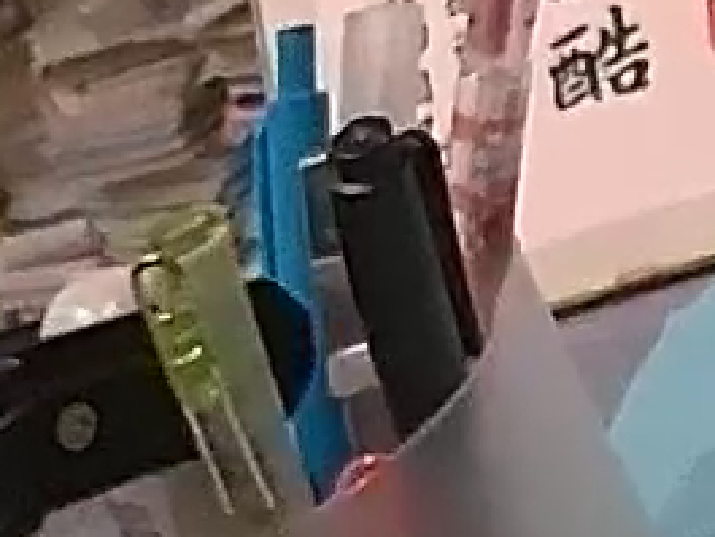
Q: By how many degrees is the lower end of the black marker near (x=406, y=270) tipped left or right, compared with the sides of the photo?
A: Right by 12°.
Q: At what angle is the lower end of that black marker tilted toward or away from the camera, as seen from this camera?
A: Away from the camera by 35°.
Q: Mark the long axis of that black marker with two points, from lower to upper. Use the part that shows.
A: (x=444, y=425) and (x=375, y=113)
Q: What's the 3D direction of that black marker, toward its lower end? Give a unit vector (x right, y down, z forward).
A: x=0.24, y=0.80, z=0.55
